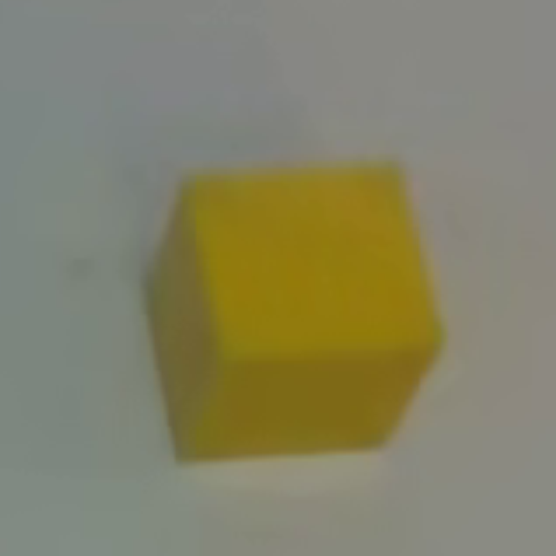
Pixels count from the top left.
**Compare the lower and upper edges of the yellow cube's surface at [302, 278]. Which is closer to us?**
Lower.

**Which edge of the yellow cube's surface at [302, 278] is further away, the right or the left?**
Right.

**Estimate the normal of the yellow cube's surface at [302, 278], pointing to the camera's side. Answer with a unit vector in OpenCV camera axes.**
[0.21, -0.56, -0.80]

